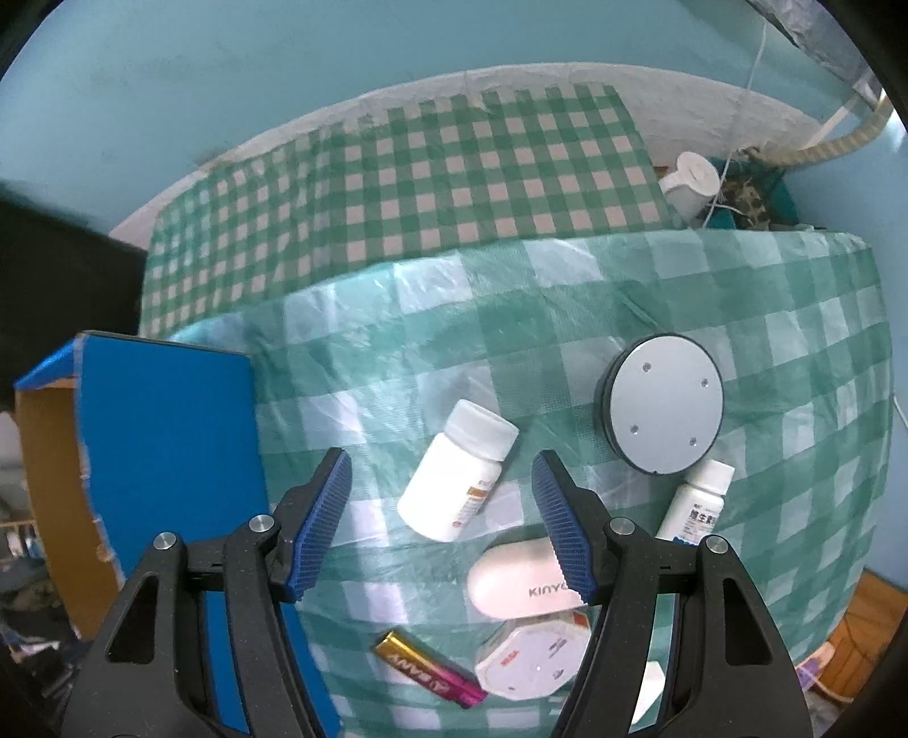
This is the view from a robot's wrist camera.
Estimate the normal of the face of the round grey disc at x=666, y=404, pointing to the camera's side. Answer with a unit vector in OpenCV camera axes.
x=-0.15, y=-0.06, z=-0.99
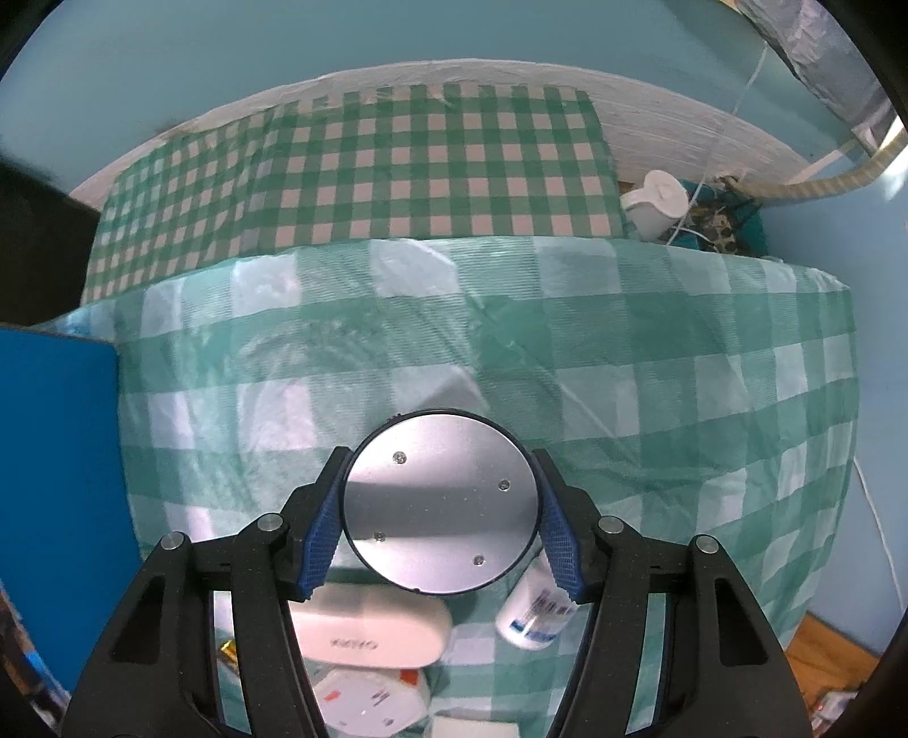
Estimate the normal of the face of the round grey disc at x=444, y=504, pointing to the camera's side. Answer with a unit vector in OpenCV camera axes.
x=0.03, y=-0.19, z=-0.98
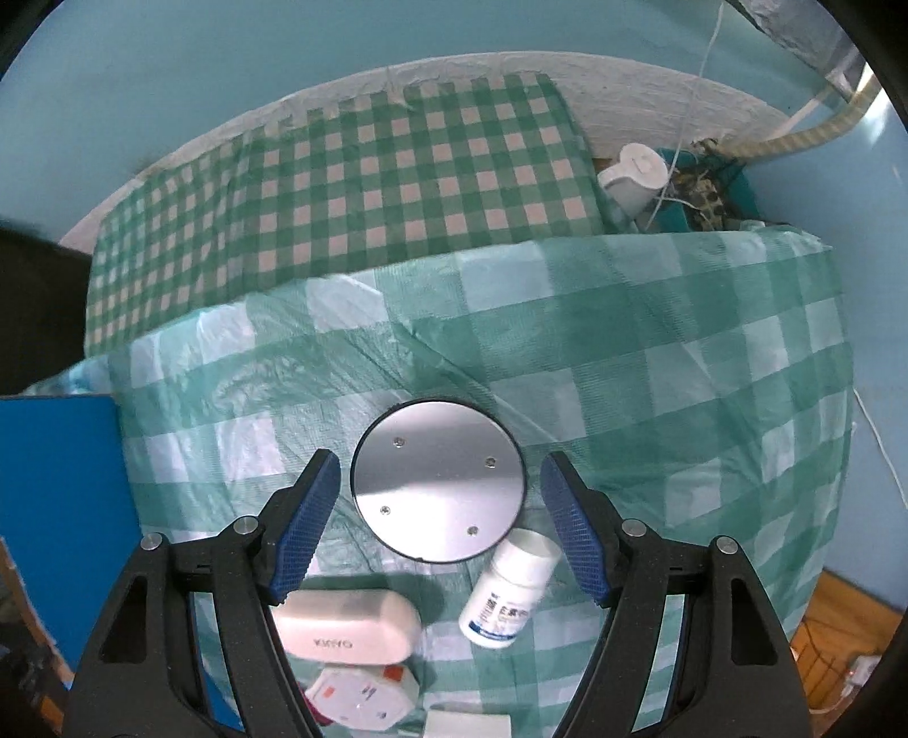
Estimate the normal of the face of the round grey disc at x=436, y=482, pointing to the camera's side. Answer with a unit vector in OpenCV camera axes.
x=-0.04, y=-0.03, z=-1.00
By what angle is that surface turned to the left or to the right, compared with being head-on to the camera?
5 degrees left
